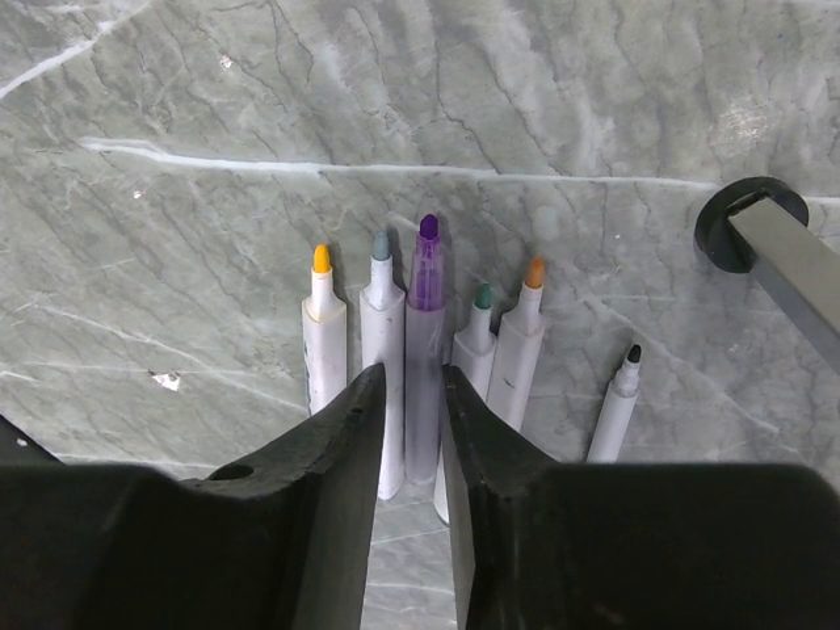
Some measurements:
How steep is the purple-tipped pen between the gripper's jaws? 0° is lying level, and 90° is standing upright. 1°
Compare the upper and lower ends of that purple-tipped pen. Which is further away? lower
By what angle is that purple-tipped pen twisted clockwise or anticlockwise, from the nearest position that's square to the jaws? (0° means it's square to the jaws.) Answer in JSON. {"direction": "clockwise", "degrees": 2}
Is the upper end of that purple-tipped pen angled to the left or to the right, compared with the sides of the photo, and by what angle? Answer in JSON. {"direction": "right", "degrees": 2}
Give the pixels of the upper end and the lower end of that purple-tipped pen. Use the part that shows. column 431, row 214 and column 420, row 483
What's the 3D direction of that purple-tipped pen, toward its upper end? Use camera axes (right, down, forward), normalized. x=0.02, y=-0.80, z=-0.60
